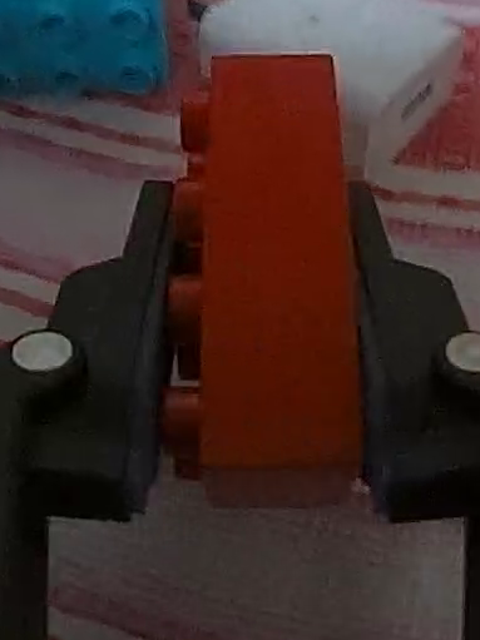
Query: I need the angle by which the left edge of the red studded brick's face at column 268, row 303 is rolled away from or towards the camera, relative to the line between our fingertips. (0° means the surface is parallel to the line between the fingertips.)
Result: 1° away from the camera
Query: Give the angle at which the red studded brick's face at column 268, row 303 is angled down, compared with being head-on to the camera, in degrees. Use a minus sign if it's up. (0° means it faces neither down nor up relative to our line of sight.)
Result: -28
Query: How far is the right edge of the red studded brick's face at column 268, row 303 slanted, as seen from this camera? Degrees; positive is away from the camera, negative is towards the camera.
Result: 0
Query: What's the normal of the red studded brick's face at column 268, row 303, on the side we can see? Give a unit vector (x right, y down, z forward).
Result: x=-0.03, y=-0.45, z=-0.89
